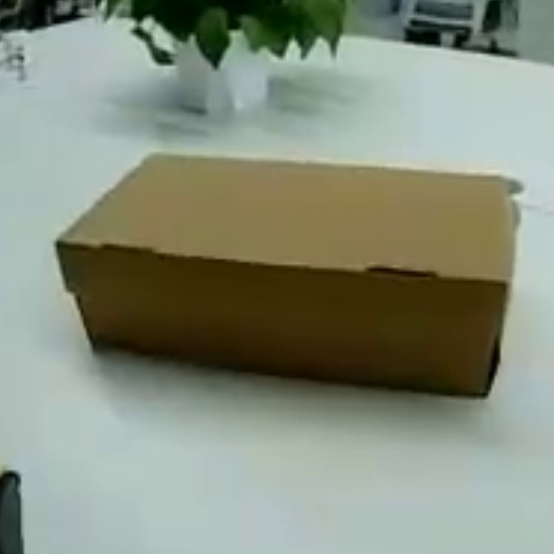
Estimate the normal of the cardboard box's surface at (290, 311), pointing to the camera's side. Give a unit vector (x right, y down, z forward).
[-0.29, 0.56, -0.77]
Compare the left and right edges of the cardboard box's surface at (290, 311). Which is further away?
the left edge
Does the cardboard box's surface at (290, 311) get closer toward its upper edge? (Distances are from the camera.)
yes
